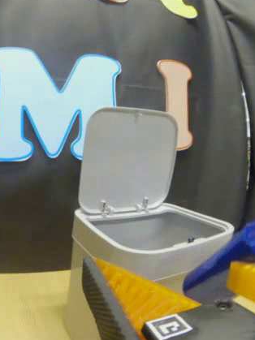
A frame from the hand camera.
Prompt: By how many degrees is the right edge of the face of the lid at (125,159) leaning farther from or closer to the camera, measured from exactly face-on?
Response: 32° farther from the camera

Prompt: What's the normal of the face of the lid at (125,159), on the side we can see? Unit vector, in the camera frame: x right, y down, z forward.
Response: [0.53, 0.16, -0.83]

